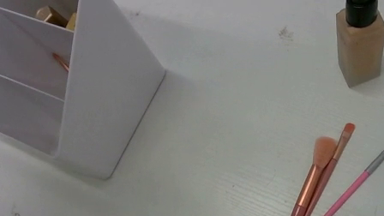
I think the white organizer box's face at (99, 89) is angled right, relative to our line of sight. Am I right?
yes

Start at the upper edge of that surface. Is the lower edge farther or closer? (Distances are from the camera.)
farther

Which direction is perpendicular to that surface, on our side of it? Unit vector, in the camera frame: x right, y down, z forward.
[0.81, 0.26, -0.53]

